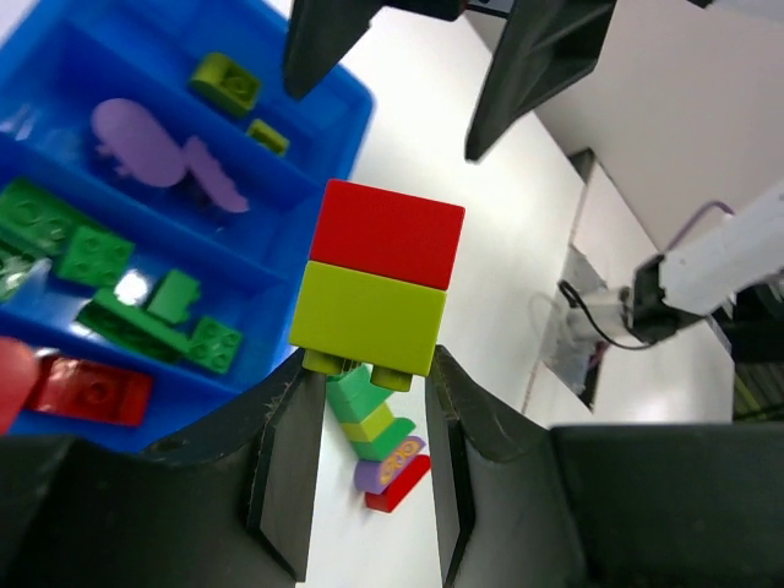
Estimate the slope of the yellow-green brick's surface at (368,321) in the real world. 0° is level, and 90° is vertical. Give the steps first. Normal (right, down, forward): x=-0.07, y=-0.04, z=-1.00
Up: x=0.63, y=-0.20, z=-0.75
Result: 44 degrees
